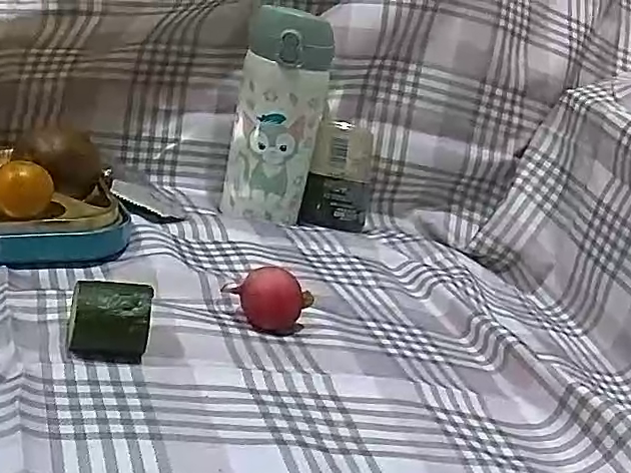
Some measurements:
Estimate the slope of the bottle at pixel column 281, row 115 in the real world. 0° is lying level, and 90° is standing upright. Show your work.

Ends: lower column 256, row 221; upper column 302, row 10
Axis, upper to lower (right, down, forward): [-0.29, 0.86, 0.41]
Up: [0.23, -0.92, -0.31]
Result: 82 deg

